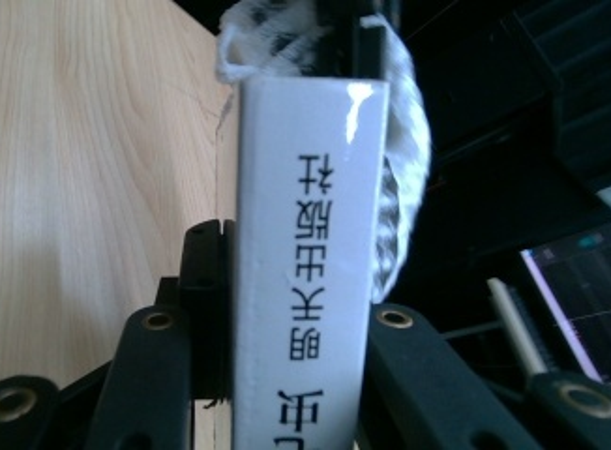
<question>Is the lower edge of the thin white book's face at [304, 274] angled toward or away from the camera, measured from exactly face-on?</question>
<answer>away from the camera</answer>
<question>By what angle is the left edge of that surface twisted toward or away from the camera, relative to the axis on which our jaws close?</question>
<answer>2 degrees toward the camera</answer>
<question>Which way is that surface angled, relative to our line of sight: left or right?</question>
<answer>right</answer>
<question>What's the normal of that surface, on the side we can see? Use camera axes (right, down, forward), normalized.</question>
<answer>[0.25, 0.22, -0.94]</answer>
